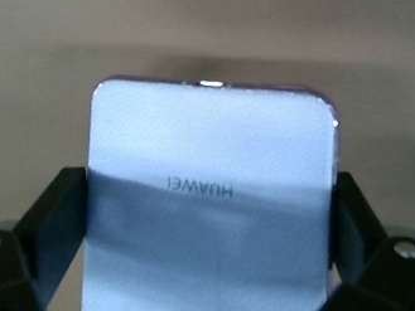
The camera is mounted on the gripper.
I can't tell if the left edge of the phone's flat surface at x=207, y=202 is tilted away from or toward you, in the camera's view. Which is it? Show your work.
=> Normal (right, down, forward): [-0.25, 0.23, -0.94]
Result: away from me
